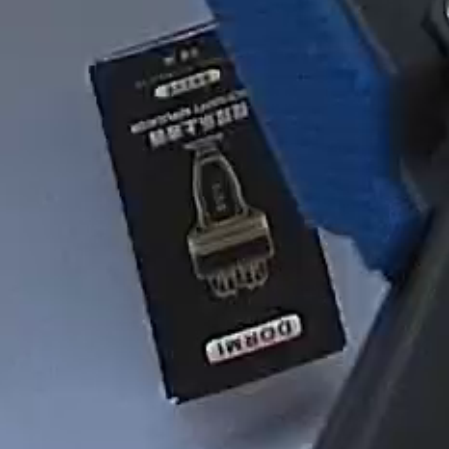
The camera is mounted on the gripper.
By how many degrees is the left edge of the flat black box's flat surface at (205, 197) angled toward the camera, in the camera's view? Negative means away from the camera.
1

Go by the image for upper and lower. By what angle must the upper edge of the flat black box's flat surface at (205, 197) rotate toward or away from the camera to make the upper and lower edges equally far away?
Turn it 1 degree toward the camera

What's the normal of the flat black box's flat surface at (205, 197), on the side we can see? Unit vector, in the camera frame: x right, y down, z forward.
(0.03, 0.00, -1.00)

